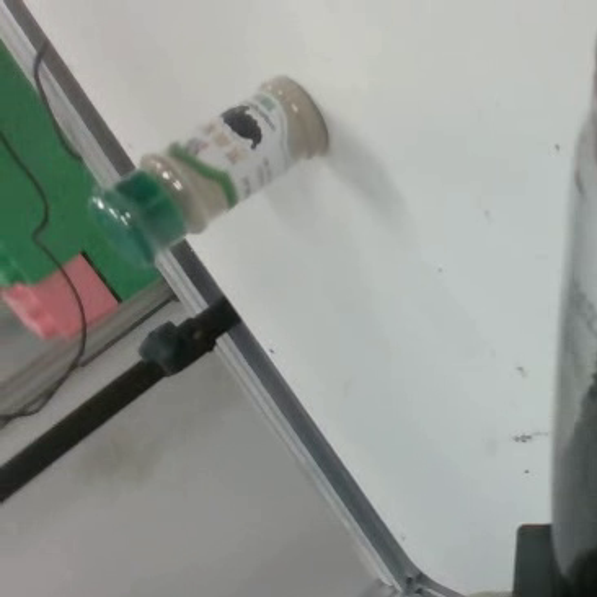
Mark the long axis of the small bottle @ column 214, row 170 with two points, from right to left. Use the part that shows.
column 312, row 100 and column 112, row 243
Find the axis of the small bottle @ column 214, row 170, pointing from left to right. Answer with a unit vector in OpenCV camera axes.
[0.71, -0.61, 0.34]
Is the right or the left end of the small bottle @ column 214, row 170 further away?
Right
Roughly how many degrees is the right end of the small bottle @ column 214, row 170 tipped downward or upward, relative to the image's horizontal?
Up by 36 degrees
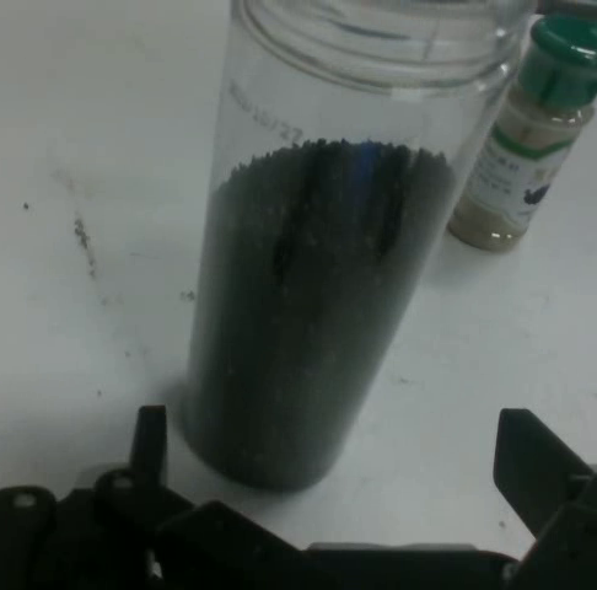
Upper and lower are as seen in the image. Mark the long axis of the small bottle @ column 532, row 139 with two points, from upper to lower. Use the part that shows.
column 584, row 19 and column 482, row 248
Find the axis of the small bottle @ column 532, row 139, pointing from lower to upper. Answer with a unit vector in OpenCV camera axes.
[0.16, -0.71, -0.68]
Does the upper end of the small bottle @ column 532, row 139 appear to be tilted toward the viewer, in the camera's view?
Yes
